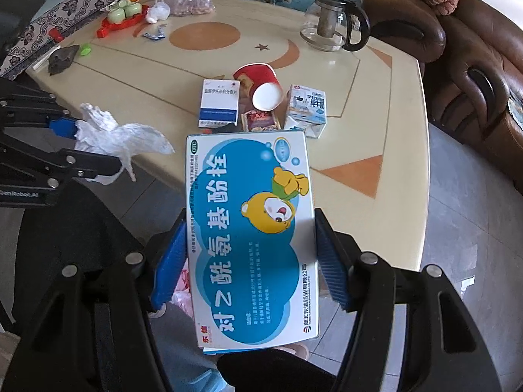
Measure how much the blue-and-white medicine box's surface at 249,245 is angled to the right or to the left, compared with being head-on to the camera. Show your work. Normal (right, down, forward): (0.08, -0.15, -0.99)
Result: to the right by 2°
